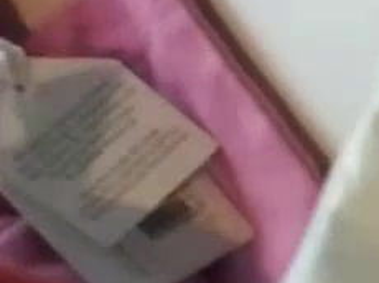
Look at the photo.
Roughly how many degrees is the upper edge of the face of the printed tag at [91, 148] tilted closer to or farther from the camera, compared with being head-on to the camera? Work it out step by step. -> Normal (right, down, forward): x=-0.08, y=-0.14, z=-0.99
Result: 7° farther
